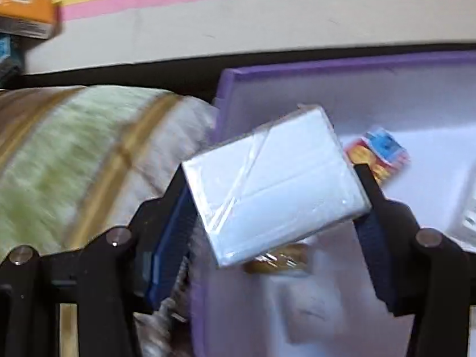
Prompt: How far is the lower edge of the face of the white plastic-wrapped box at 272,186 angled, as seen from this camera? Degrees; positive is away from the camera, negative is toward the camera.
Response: -7

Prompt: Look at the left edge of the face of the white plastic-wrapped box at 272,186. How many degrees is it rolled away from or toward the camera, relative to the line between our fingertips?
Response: 3 deg toward the camera

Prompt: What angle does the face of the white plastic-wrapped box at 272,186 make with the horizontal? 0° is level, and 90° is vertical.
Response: 12 deg

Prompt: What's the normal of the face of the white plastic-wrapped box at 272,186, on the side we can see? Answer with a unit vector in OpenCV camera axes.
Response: [-0.04, -0.15, -0.99]

